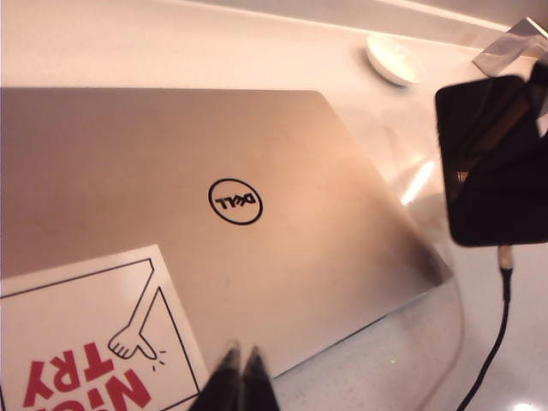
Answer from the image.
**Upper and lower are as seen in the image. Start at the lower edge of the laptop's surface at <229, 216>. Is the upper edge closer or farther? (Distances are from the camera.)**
farther

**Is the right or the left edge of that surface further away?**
the right edge

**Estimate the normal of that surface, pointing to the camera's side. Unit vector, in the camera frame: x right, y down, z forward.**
[0.41, -0.56, -0.72]

